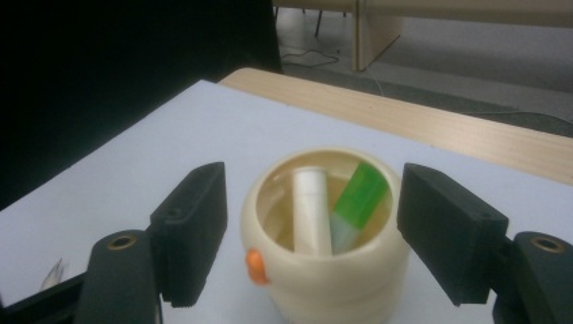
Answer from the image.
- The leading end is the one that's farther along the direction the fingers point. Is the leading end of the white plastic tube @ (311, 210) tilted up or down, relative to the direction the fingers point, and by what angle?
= 40° up
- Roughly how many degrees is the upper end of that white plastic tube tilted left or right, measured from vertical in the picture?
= 4° left
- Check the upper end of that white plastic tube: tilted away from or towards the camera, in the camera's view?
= away
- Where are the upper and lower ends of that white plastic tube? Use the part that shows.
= (308, 167) and (314, 256)
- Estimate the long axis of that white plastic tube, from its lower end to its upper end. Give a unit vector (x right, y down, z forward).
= x=-0.02, y=-0.84, z=0.54
